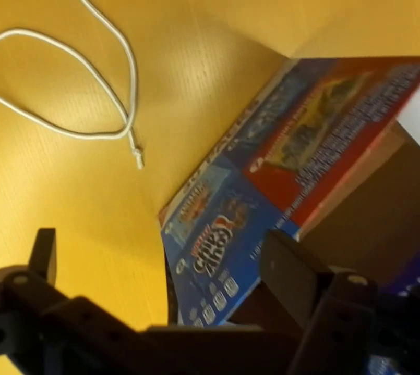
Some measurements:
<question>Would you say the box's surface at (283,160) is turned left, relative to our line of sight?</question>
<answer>Yes</answer>
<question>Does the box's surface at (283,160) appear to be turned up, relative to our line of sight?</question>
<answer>Yes</answer>
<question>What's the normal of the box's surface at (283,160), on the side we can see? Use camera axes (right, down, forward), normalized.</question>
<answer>x=-0.69, y=-0.56, z=-0.46</answer>
